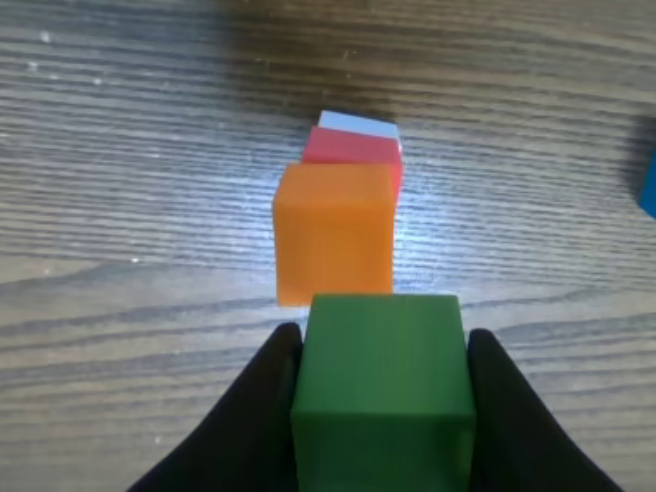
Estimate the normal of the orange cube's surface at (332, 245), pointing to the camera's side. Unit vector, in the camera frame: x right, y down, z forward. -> [-0.06, 0.34, -0.94]
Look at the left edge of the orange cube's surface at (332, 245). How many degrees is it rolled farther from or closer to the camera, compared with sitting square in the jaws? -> closer to the camera by 2 degrees
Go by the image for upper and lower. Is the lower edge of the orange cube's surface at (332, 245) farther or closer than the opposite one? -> farther
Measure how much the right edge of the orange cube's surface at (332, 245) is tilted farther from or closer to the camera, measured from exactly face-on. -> closer to the camera by 3 degrees
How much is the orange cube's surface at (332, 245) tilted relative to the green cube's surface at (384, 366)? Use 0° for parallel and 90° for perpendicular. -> 73 degrees
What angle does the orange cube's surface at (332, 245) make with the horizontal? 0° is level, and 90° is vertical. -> 5 degrees
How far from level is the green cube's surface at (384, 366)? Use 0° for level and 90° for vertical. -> 78 degrees
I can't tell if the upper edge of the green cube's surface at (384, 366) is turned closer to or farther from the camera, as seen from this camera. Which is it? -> farther from the camera
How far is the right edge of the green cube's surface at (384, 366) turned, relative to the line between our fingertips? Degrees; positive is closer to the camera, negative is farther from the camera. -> 0
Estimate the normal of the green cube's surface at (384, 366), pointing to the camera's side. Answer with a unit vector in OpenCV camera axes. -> [-0.02, -0.80, -0.60]
